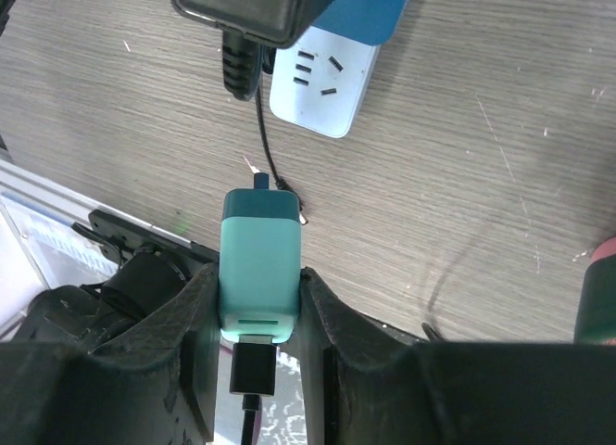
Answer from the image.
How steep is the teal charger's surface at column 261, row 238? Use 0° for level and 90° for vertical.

74°

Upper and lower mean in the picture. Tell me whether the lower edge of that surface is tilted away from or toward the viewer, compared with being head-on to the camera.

toward

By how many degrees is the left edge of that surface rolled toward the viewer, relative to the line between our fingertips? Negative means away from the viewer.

6

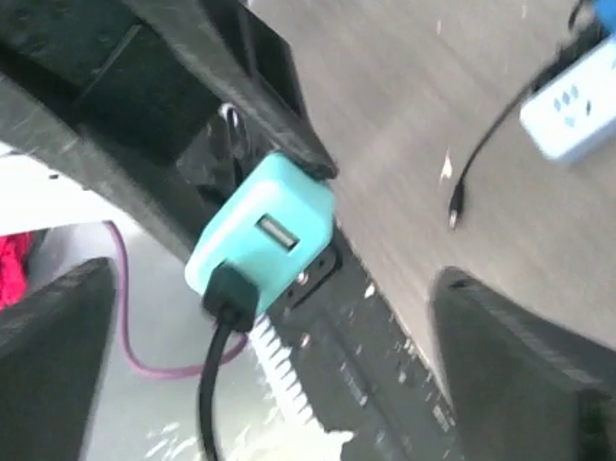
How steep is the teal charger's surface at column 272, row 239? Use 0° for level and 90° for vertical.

44°

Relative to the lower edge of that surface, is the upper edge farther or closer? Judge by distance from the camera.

closer

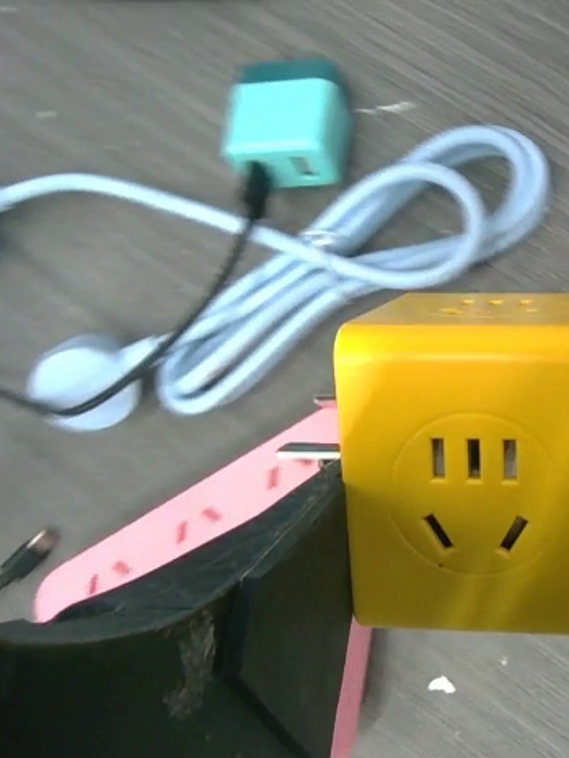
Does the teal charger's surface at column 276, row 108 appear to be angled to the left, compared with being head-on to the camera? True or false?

true

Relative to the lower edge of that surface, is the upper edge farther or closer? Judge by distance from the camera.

farther

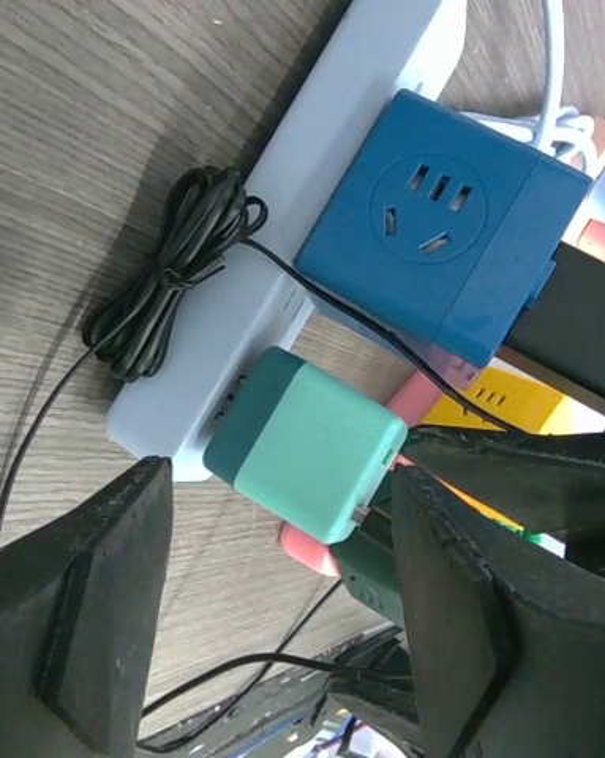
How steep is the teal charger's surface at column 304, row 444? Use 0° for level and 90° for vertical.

77°

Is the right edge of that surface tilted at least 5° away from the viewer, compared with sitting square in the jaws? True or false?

false

